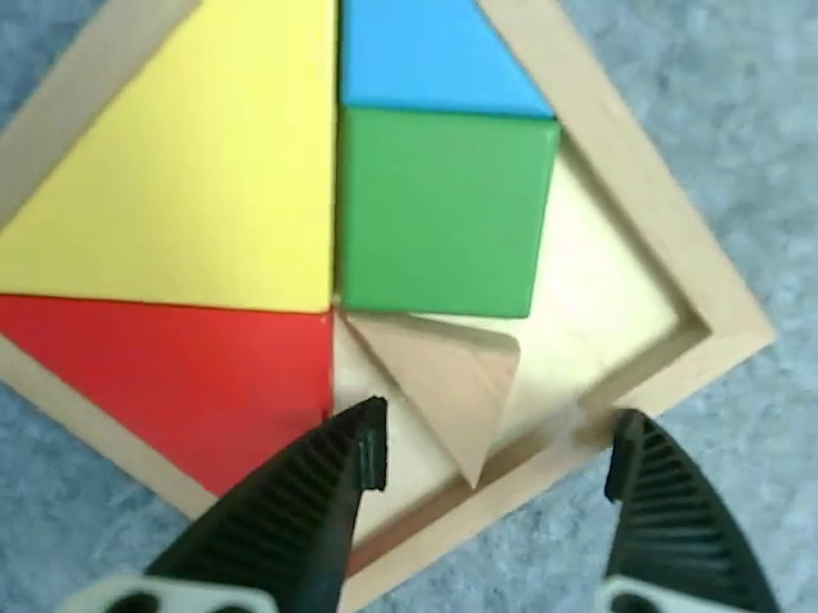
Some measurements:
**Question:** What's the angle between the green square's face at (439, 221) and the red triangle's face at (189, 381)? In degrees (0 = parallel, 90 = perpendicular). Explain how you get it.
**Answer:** Normal (right, down, forward): (-0.04, 0.37, -0.93)
Other normal: (-0.03, 0.40, -0.92)
Result: 2°

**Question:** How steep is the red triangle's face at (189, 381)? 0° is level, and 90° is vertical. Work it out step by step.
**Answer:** Normal (right, down, forward): (-0.03, 0.40, -0.92)
Up: (-0.03, 0.39, -0.92)
Result: 1°

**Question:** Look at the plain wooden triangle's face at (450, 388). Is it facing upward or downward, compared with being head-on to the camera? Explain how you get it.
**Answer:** Normal (right, down, forward): (-0.02, 0.40, -0.91)
Result: Downward

